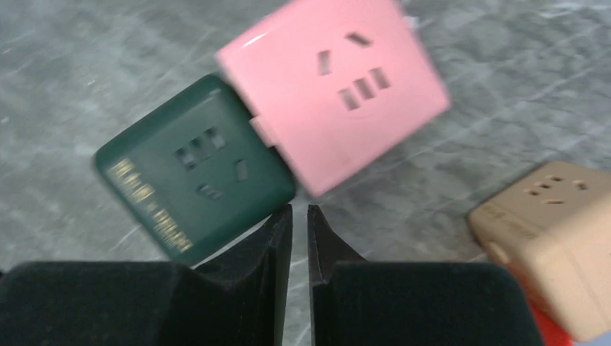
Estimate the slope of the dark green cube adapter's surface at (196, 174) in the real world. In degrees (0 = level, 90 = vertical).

6 degrees

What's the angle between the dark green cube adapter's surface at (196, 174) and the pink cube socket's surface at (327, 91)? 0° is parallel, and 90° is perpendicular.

6 degrees

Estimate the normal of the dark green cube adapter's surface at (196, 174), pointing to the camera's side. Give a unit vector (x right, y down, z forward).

[0.09, 0.16, -0.98]

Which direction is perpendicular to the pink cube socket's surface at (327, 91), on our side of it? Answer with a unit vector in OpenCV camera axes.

[0.00, 0.20, -0.98]

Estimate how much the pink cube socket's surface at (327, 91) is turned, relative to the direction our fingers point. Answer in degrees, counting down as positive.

-38

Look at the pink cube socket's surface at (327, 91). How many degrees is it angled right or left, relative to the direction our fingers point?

2 degrees right

